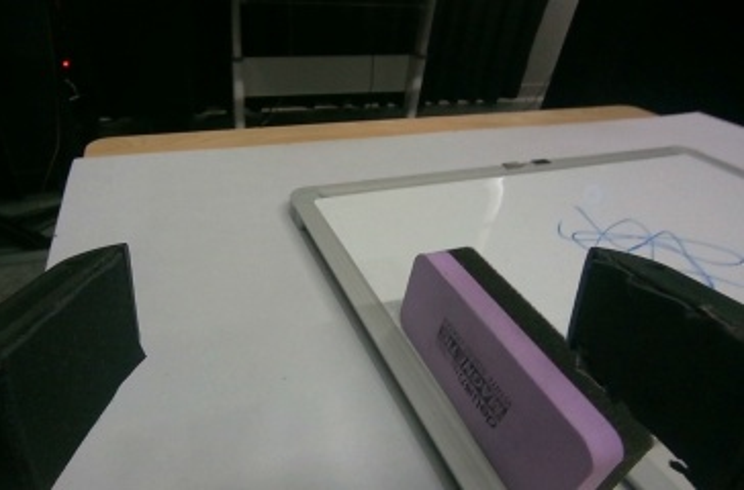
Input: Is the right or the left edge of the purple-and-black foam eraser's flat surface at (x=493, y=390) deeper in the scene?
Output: Left
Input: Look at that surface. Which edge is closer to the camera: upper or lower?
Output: Upper
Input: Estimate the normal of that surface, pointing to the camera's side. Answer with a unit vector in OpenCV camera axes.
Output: [-0.89, 0.10, -0.45]
